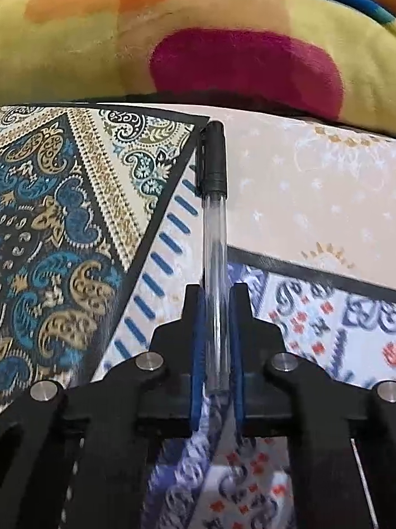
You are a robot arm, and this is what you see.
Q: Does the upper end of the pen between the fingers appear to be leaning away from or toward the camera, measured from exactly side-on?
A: away
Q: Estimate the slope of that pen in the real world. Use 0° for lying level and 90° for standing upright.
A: 1°
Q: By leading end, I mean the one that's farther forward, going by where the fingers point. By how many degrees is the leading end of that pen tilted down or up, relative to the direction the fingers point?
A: up by 41°
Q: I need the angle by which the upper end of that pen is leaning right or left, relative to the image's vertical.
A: left by 2°
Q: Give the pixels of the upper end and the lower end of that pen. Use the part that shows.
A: (x=211, y=121) and (x=219, y=394)
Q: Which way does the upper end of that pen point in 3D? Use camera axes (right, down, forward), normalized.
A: (0.00, -0.91, 0.42)
